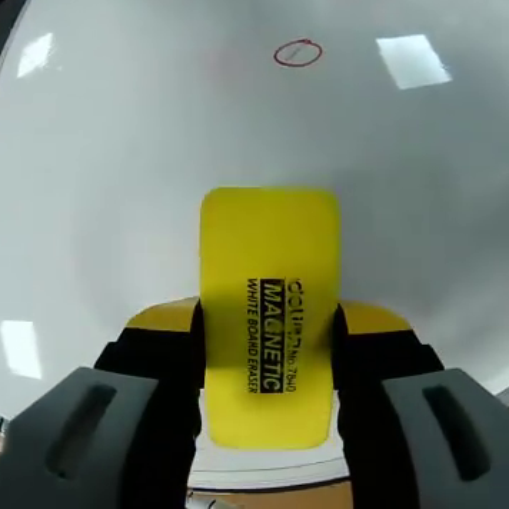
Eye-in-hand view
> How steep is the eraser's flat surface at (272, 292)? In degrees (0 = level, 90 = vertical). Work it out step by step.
Normal (right, down, forward): [-0.02, -0.01, -1.00]
Up: [-0.14, -0.06, -0.99]
Result: 8 degrees
